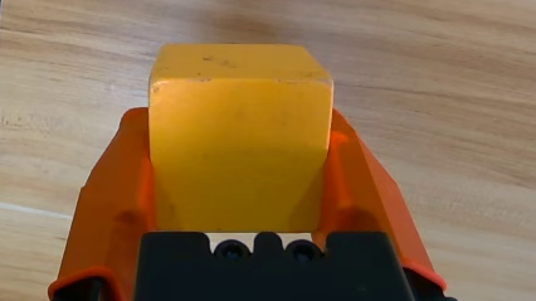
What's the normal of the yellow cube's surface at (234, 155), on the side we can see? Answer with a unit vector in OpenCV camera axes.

[0.14, 0.46, -0.88]

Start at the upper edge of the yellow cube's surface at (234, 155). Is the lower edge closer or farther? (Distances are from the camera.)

Farther.

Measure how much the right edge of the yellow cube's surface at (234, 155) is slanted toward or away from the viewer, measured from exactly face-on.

Away by 5°.

